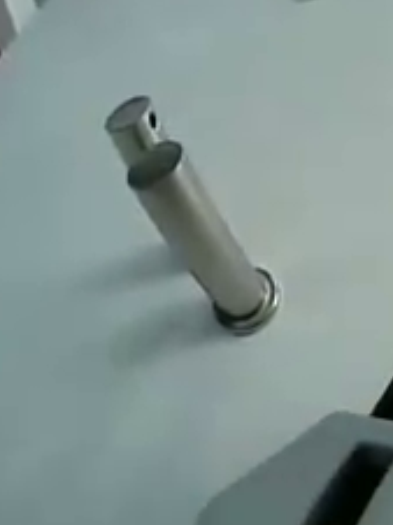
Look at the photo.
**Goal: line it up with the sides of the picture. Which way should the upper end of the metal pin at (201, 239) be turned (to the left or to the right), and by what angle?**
Turn it 33° right.

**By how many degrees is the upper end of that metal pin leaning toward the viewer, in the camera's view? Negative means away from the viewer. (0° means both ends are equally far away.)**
40

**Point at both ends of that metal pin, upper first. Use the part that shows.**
(148, 148) and (263, 323)

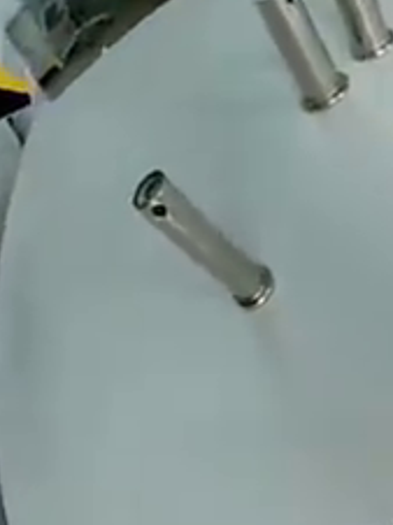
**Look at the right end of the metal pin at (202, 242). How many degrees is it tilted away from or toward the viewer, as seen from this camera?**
38° away.

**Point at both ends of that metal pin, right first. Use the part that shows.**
(268, 298) and (140, 182)

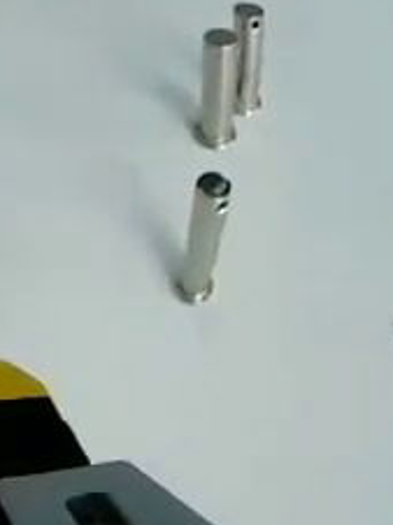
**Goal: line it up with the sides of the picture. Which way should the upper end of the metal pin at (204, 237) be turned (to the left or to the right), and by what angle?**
Turn it 11° left.

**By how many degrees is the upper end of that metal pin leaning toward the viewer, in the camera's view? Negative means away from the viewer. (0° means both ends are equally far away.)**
49

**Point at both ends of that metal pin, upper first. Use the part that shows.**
(215, 172) and (189, 302)

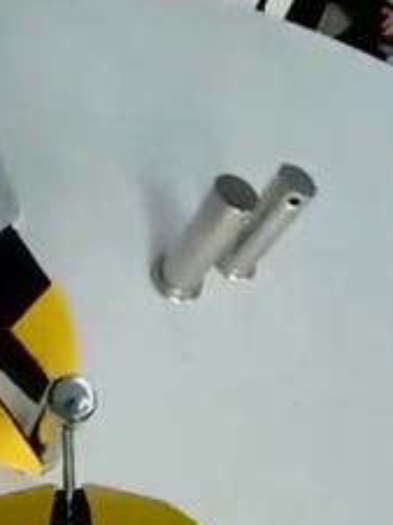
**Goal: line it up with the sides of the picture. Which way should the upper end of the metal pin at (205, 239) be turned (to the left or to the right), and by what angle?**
Turn it 36° left.

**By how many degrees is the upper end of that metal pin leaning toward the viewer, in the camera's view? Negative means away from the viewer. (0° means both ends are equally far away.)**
44

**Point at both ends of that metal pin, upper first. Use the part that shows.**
(246, 182) and (163, 295)

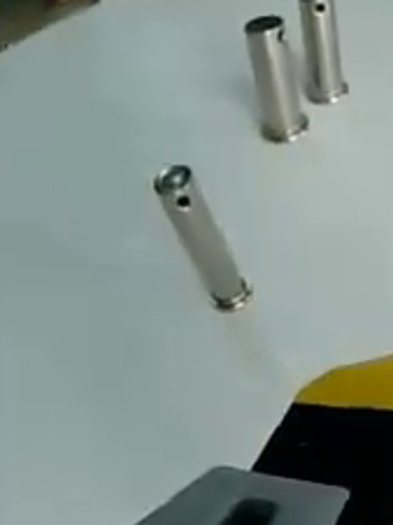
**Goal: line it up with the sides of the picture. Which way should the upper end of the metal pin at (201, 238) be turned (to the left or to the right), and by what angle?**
Turn it 27° right.

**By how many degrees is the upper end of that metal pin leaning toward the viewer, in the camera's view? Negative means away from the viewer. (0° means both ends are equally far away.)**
46

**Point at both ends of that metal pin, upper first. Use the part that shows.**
(167, 166) and (240, 307)

